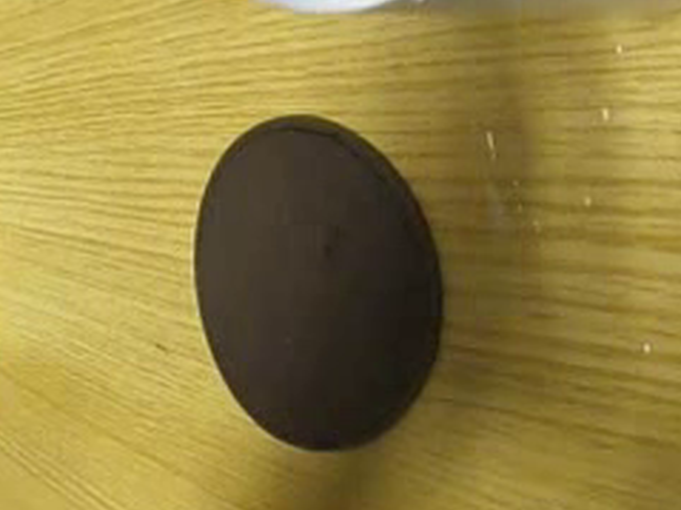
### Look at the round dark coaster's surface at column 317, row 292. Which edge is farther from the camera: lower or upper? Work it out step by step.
Normal (right, down, forward): (-0.68, 0.11, -0.73)
Result: Lower.

